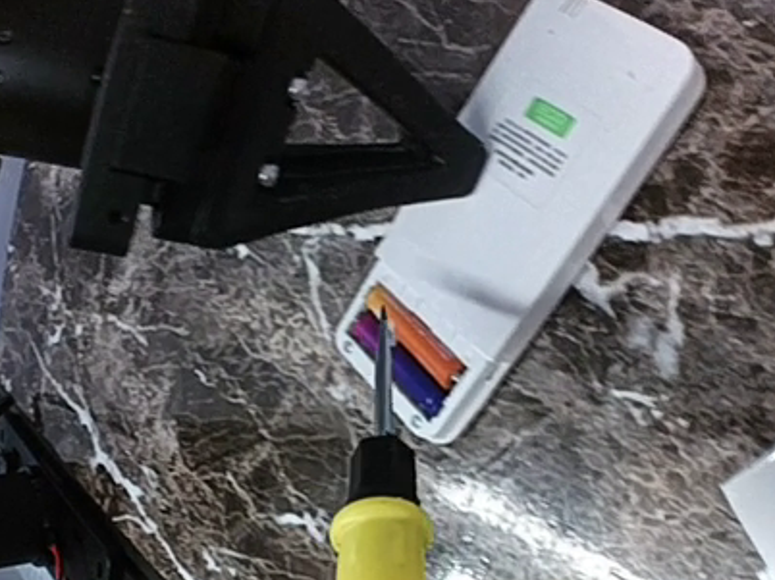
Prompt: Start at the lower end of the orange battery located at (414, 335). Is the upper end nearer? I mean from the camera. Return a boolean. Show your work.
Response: Ends: upper (371, 289); lower (457, 381)
Axis, lower to upper (right, down, forward): x=-0.58, y=-0.60, z=0.56
Result: False

